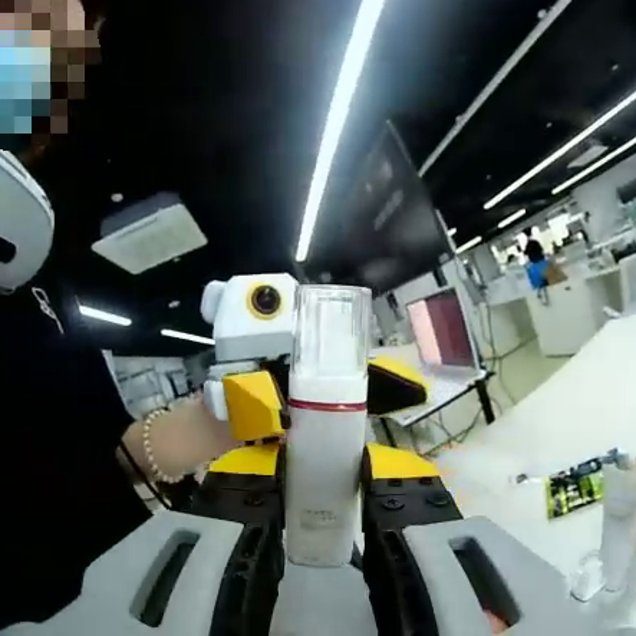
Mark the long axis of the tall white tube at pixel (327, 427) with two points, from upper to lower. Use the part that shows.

(336, 286) and (316, 565)

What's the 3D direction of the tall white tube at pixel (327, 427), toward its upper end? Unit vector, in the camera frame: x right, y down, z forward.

[0.07, -1.00, 0.02]

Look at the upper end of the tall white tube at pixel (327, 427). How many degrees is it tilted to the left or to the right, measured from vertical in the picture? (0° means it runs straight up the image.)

right by 4 degrees

